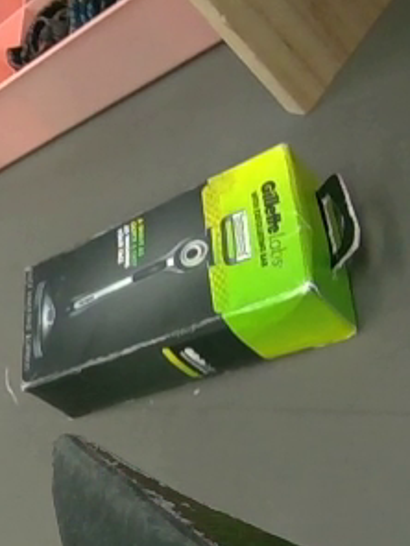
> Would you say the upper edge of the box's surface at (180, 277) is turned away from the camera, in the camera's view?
yes
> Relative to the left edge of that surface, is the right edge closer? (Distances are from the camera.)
yes
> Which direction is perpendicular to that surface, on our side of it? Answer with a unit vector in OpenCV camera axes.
[-0.50, -0.46, -0.73]
